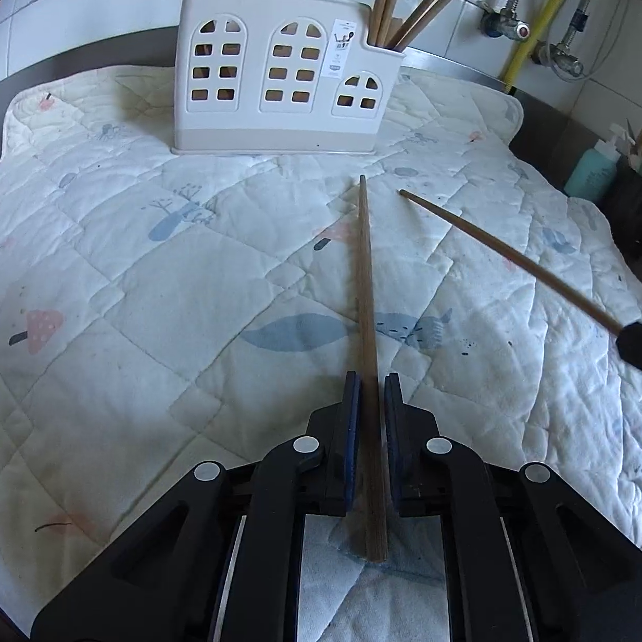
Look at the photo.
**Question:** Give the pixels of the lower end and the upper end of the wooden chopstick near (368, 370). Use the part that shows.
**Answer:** (376, 562) and (362, 175)

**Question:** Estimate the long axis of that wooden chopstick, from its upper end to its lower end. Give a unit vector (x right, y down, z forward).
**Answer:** x=-0.06, y=0.80, z=-0.59

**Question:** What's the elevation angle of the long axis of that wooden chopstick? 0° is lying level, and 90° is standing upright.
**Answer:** 1°

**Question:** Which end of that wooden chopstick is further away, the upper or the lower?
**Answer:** the upper end

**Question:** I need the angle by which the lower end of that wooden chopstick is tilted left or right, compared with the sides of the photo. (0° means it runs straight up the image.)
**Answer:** 2° right

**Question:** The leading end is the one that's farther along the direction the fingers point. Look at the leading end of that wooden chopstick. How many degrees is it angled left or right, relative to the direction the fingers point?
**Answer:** 2° left

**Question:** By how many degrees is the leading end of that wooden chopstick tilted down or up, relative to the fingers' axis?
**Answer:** 35° up

